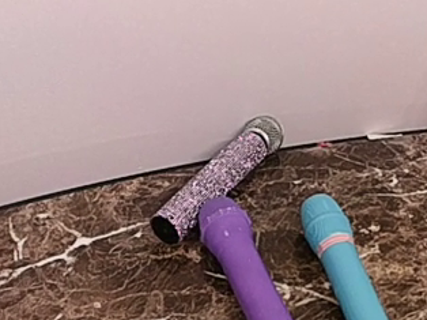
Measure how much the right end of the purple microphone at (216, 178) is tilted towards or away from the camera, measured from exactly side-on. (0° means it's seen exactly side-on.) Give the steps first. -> Ends: right (278, 123); left (155, 235)
Axis, left to right (right, down, forward): x=0.53, y=-0.45, z=0.72
Result: 46 deg away
